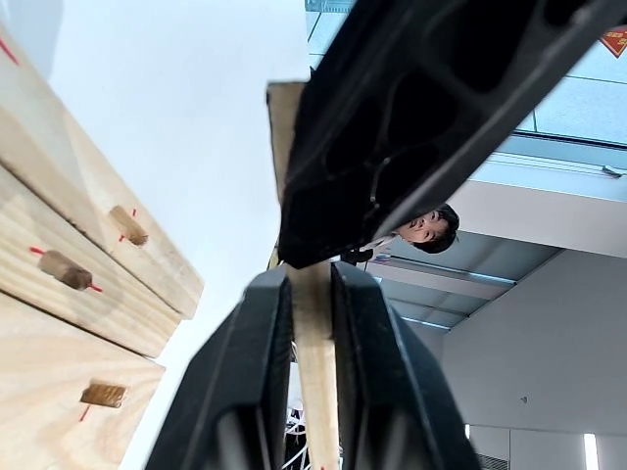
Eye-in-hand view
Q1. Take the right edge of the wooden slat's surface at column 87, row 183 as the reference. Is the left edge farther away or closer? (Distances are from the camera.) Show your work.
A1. Normal (right, down, forward): [0.98, 0.13, -0.16]
Result: Closer

